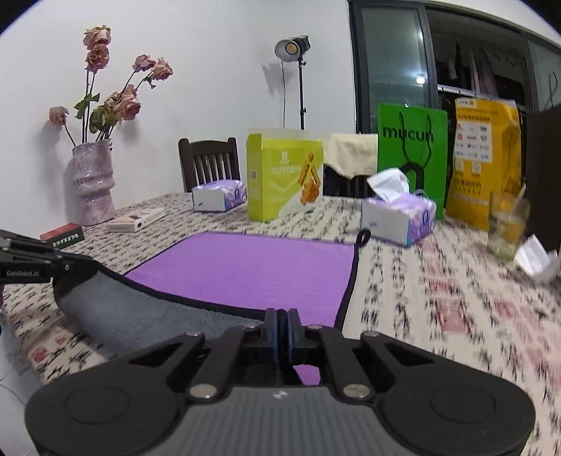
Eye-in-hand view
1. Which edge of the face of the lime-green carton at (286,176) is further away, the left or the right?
The right edge.
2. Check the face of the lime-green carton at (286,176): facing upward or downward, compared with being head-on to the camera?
Downward.
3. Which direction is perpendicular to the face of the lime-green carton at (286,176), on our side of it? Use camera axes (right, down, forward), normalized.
[0.72, 0.23, -0.66]
